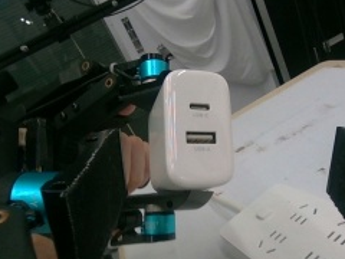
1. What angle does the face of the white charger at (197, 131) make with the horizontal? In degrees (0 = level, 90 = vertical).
65°
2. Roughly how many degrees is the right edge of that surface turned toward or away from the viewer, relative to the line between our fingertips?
15° away
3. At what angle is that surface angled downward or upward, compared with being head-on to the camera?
16° up
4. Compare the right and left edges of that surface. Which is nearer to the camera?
Left
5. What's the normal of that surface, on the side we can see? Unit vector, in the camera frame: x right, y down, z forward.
[0.18, -0.28, -0.94]
